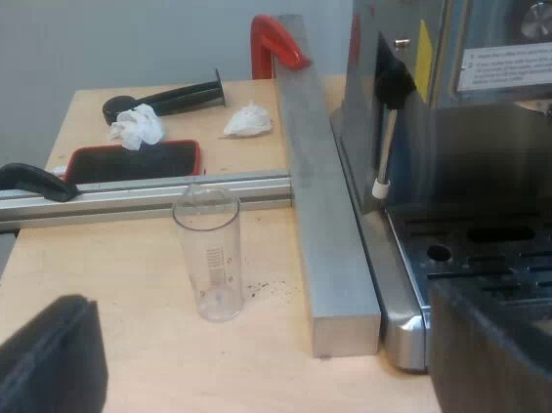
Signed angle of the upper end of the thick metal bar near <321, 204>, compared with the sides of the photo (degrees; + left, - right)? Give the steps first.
Ends: upper <291, 56>; lower <353, 356>
Result: 12

